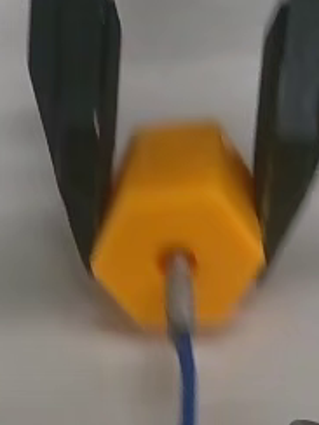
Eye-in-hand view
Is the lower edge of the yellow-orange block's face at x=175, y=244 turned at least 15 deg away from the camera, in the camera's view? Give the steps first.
Normal (right, down, forward): x=-0.05, y=0.47, z=-0.88
Result: Yes
